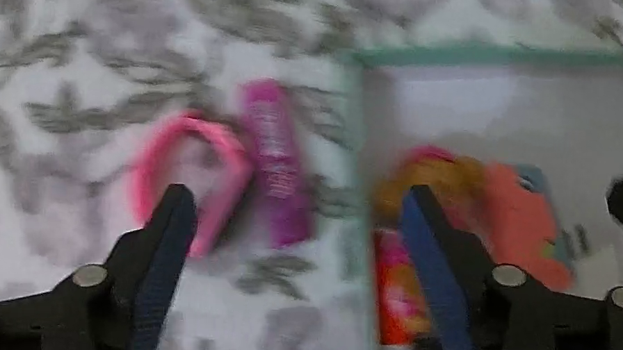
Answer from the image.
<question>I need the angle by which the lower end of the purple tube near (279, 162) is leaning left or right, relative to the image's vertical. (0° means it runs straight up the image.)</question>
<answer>13 degrees right</answer>
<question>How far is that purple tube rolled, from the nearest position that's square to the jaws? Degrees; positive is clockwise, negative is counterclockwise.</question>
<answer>-16</answer>
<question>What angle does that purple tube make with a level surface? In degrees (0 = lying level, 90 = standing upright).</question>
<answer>1 degree</answer>
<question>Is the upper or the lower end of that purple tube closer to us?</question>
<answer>lower</answer>
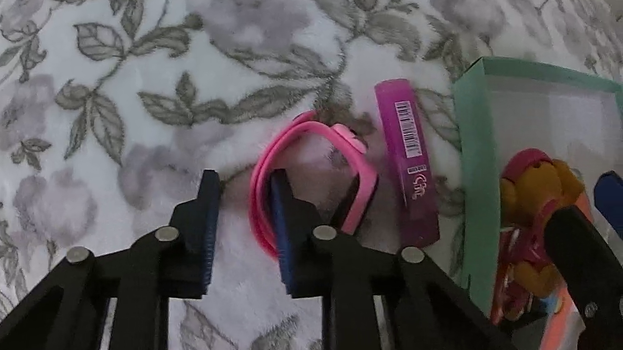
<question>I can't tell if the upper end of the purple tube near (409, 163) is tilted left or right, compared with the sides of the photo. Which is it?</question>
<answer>left</answer>
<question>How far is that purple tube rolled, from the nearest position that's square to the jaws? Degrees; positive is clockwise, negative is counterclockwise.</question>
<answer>-8</answer>
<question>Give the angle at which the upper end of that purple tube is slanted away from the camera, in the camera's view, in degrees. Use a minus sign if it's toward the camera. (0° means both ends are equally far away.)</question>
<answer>4</answer>
